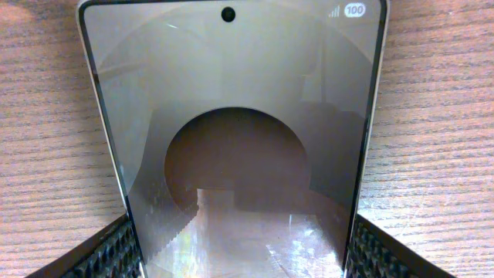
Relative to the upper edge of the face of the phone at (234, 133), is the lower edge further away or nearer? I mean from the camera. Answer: further away
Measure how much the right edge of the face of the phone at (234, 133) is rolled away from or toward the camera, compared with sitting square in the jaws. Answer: 0 degrees
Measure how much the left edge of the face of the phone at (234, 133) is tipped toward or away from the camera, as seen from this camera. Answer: 4 degrees away
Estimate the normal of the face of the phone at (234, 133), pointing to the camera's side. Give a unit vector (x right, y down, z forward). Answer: (-0.01, 0.37, -0.93)
